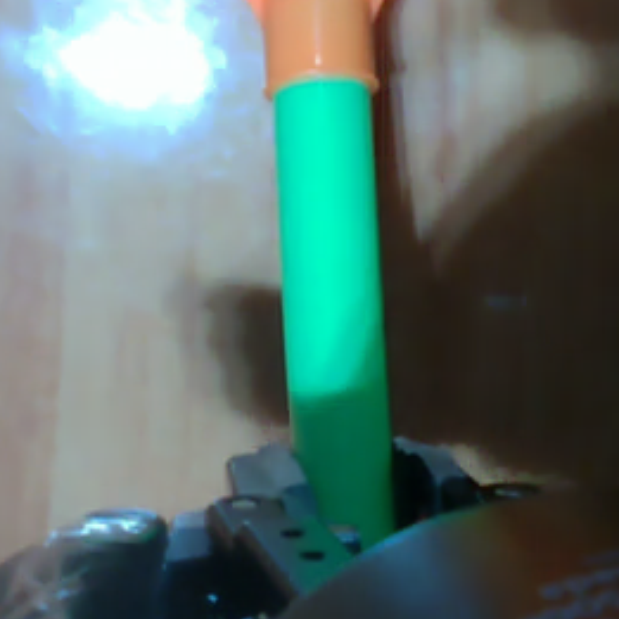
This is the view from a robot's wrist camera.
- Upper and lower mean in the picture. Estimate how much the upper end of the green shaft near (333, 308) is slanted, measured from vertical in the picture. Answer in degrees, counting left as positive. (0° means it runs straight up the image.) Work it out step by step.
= Ends: upper (317, 80); lower (350, 544)
Result: 4
